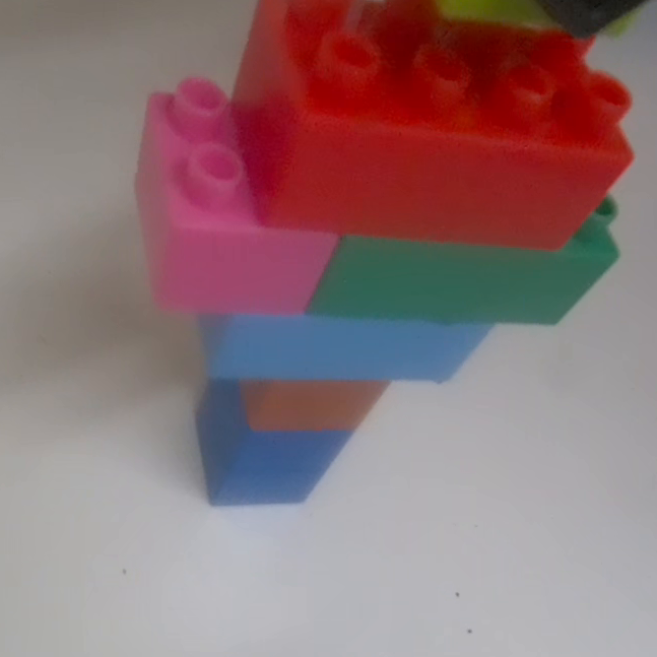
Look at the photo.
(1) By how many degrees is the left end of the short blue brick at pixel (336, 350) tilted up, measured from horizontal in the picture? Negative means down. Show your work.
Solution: Ends: left (198, 346); right (486, 354)
Result: 2
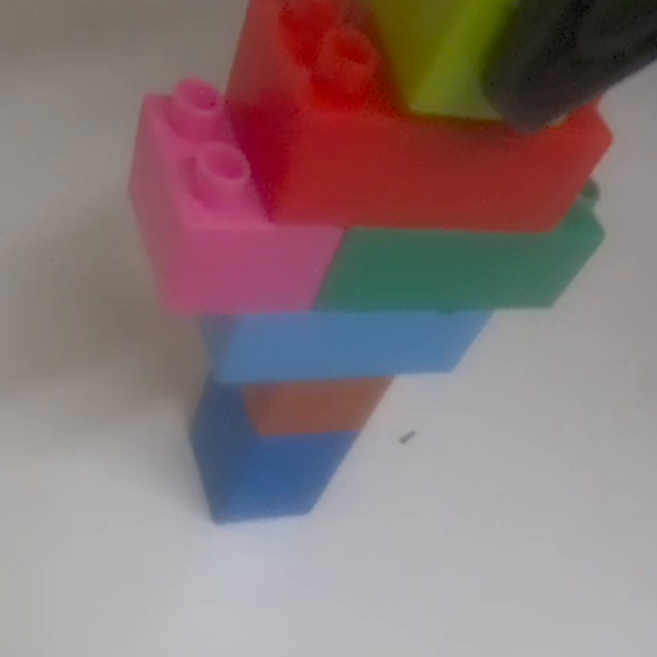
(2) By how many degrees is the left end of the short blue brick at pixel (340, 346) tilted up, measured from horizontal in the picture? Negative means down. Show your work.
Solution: Ends: left (200, 349); right (488, 343)
Result: -1
